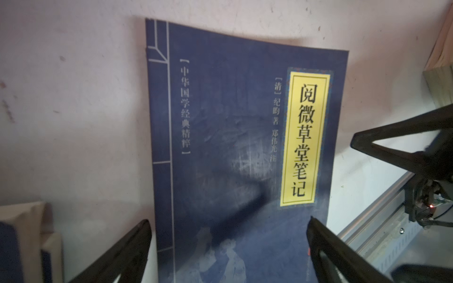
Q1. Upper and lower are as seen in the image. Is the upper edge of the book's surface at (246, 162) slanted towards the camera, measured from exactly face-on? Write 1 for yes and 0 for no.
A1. 1

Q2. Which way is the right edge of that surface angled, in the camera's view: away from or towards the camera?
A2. Away.

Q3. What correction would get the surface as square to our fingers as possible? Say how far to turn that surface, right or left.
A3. Turn it 18 degrees left.

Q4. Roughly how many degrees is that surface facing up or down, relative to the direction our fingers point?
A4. 15 degrees up.

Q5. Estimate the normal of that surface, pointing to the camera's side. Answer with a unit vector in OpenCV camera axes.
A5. (0.30, 0.20, -0.93)

